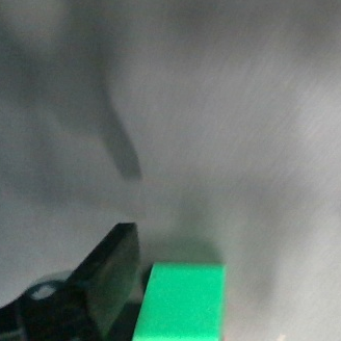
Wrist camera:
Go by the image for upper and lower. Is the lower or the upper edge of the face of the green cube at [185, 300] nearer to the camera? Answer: the lower edge
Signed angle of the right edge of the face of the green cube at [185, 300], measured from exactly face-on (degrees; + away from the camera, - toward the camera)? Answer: -2
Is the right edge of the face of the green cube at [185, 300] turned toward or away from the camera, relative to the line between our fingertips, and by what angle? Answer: away from the camera by 8°
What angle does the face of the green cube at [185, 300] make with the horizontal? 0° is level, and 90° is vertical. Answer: 90°
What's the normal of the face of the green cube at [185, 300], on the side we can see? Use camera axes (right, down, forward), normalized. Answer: [-0.04, -0.73, -0.69]
